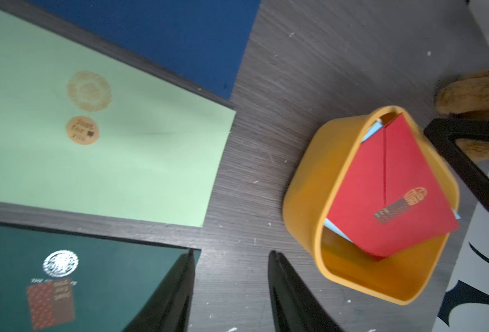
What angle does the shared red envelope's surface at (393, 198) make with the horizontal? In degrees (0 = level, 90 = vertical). 25 degrees
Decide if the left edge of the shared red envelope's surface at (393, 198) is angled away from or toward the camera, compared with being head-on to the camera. toward the camera
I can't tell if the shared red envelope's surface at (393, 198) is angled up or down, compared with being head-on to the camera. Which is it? down
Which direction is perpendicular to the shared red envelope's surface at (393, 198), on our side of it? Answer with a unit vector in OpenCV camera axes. x=0.18, y=0.51, z=-0.84
